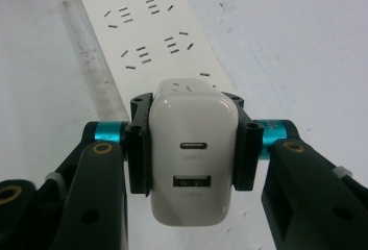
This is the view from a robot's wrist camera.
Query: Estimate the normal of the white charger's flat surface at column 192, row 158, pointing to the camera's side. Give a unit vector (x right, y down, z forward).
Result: x=0.06, y=0.32, z=-0.95
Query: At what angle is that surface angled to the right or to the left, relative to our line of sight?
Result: 6° right
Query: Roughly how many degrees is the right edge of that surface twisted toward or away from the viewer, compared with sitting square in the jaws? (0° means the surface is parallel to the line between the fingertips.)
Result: 1° toward
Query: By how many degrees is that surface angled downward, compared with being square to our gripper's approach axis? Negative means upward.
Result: 1
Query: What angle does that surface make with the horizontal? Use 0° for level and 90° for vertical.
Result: 34°
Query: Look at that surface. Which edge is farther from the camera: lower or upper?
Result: lower
